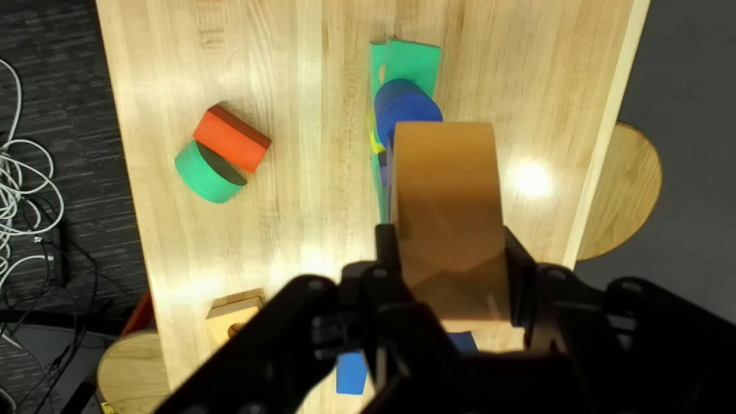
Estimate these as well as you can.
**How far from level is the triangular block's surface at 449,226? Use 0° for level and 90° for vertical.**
50 degrees.

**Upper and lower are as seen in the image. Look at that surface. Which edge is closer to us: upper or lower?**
Lower.

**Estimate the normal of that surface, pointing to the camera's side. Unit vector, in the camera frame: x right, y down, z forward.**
[-0.03, -0.42, -0.91]

